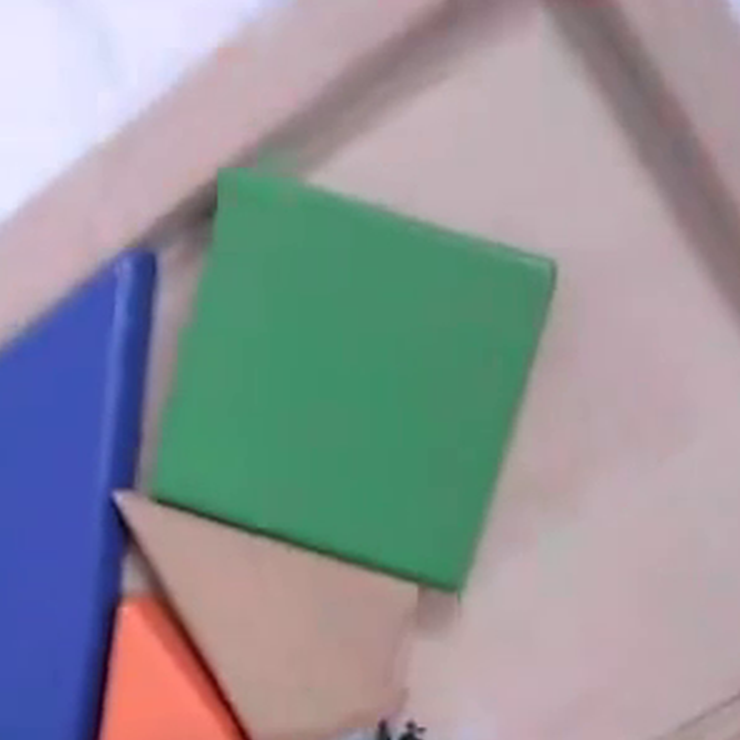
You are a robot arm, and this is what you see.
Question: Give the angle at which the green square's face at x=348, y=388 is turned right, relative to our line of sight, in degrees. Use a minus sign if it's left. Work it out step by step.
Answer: Normal (right, down, forward): x=-0.13, y=-0.05, z=-0.99
Result: -9

